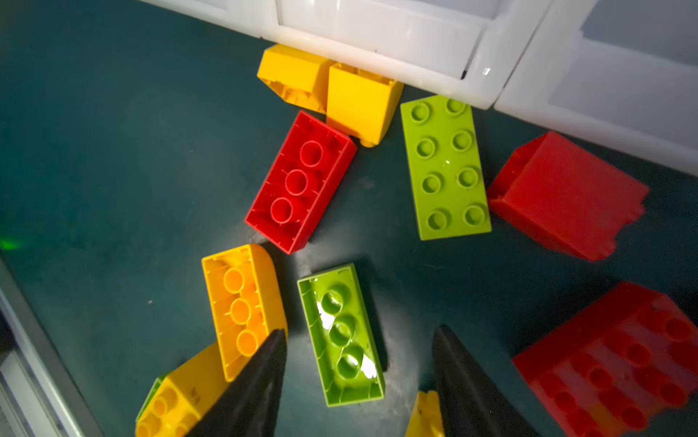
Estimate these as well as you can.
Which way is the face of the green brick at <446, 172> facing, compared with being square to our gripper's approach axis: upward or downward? up
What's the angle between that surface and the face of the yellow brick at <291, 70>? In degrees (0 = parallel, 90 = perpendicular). 2°
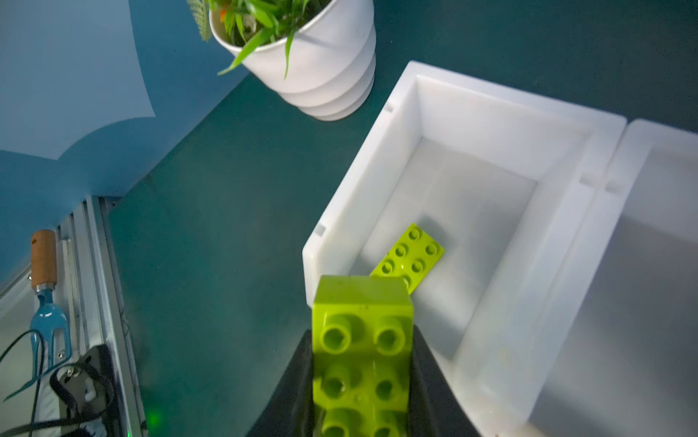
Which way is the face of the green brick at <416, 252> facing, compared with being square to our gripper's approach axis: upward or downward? up
